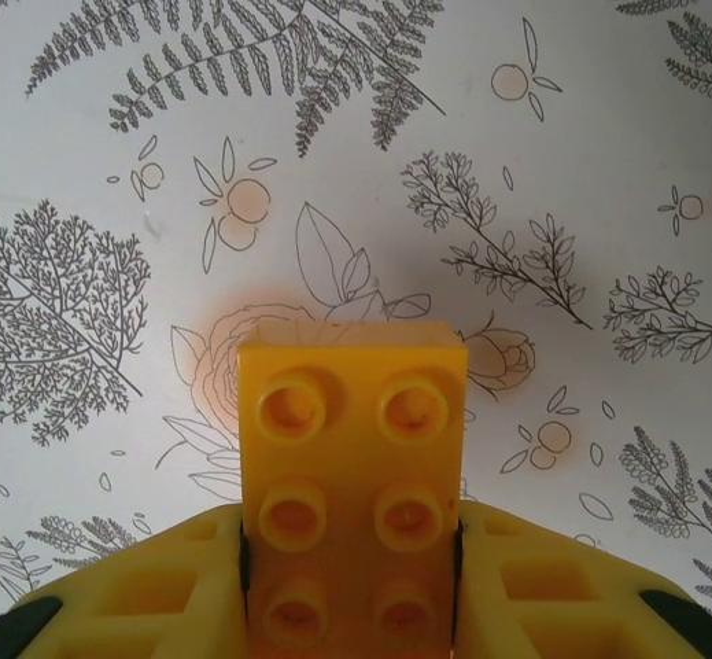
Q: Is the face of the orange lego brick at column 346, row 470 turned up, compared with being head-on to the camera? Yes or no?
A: No
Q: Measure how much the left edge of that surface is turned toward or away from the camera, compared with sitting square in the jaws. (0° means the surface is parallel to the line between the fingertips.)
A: 0 degrees
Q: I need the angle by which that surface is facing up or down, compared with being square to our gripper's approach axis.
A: Up by 15 degrees
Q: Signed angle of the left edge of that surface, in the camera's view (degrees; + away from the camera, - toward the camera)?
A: -1
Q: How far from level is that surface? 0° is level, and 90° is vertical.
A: 3 degrees
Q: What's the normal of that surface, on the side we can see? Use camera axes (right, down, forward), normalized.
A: x=0.03, y=0.17, z=-0.99
